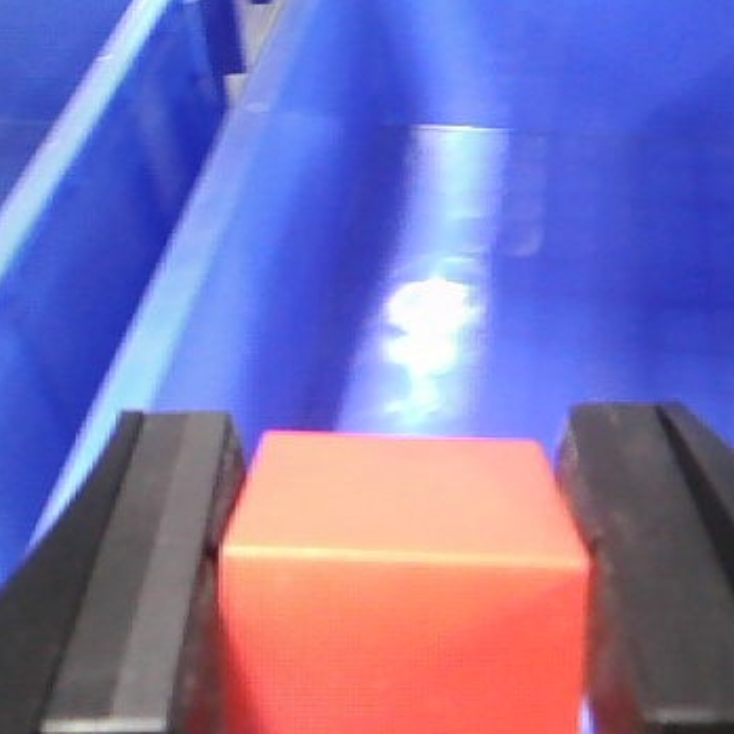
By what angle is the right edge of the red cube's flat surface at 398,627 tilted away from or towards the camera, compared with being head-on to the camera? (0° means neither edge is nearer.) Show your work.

Normal (right, down, forward): x=-0.04, y=0.42, z=-0.91
Result: 1° towards

